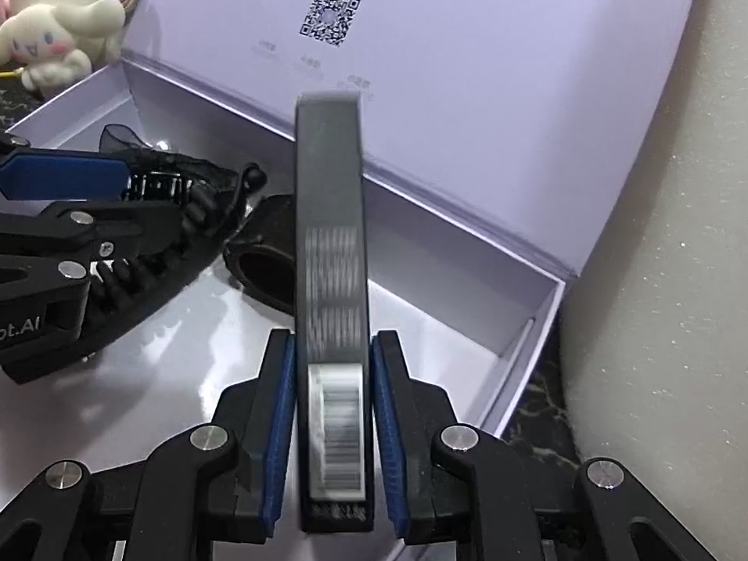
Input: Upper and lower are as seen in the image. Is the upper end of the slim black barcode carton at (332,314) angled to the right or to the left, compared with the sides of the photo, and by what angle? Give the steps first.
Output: Ends: upper (325,95); lower (339,532)
Result: left by 2°
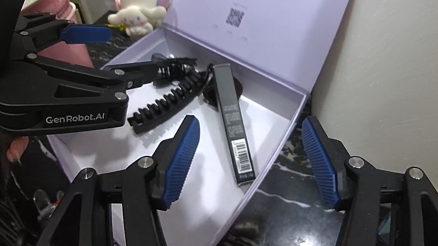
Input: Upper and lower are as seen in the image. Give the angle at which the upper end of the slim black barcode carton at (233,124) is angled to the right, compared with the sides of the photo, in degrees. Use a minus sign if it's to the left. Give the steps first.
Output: Ends: upper (220,64); lower (247,183)
Result: -12
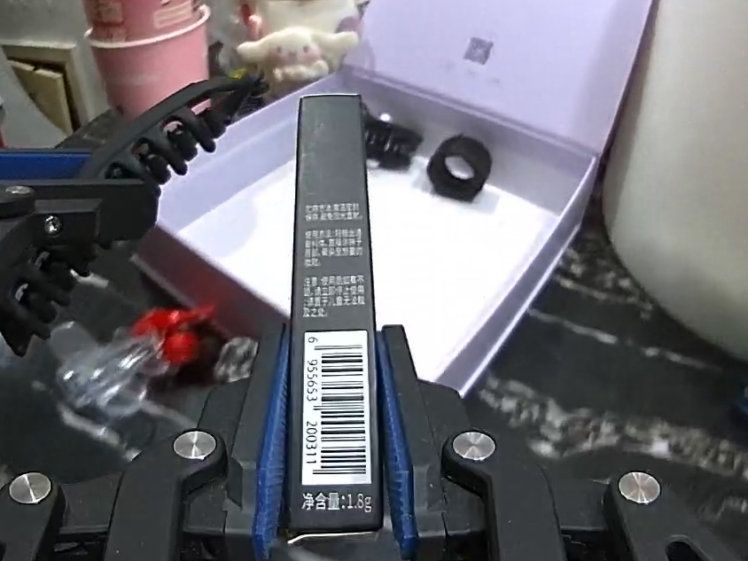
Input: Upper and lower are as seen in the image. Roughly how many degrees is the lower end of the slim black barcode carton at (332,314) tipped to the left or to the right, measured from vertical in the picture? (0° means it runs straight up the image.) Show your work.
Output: Ends: lower (334,532); upper (331,94)
Result: 0°
